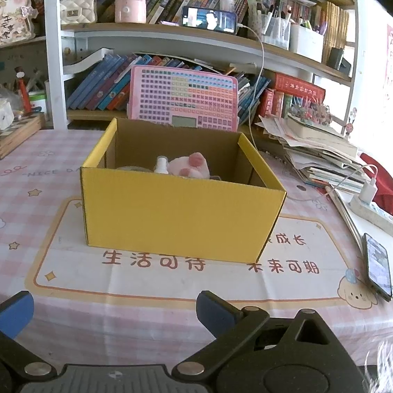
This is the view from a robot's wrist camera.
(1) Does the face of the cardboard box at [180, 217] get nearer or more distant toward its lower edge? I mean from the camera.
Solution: More distant
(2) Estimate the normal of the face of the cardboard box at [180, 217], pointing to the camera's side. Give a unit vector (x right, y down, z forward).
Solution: (0.08, 0.54, -0.84)
